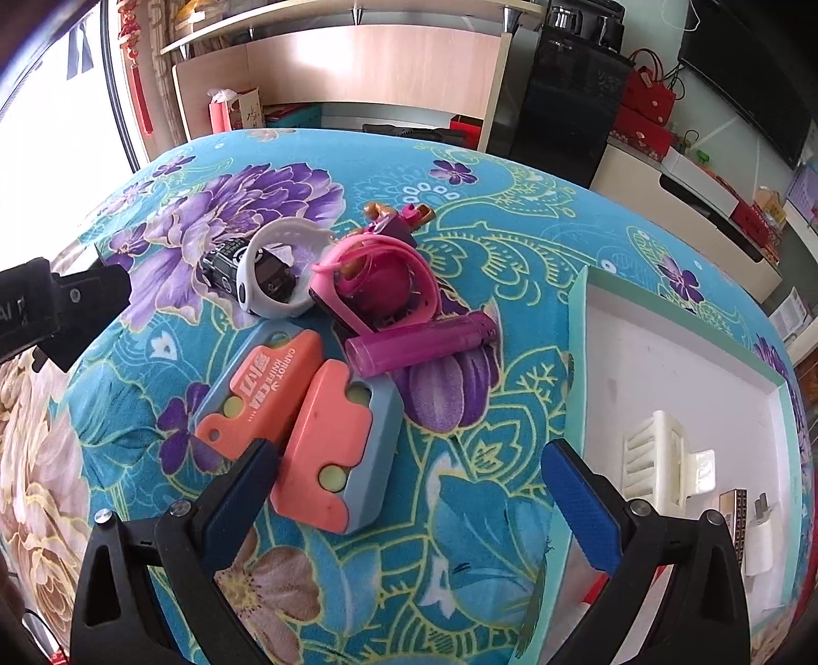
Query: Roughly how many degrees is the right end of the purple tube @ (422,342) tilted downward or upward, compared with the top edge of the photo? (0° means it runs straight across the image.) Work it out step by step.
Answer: Ends: right (496,324); left (348,362)
Result: 14° up
